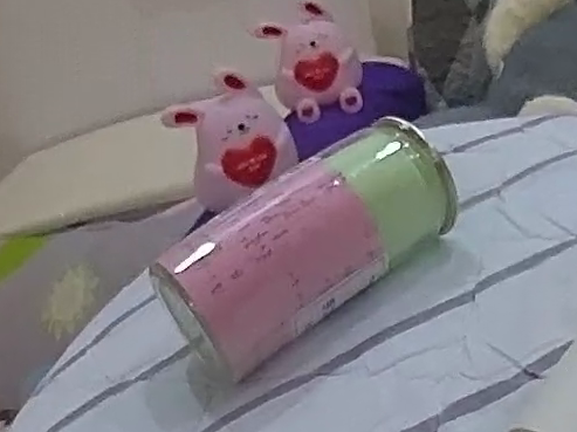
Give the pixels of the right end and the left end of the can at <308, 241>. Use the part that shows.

<441, 157> and <181, 335>

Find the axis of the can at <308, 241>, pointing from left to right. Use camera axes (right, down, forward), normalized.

x=0.79, y=-0.51, z=0.32

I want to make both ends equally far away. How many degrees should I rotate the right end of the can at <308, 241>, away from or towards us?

turn it towards us by 20°

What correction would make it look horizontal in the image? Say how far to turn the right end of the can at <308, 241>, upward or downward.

turn it down by 34°

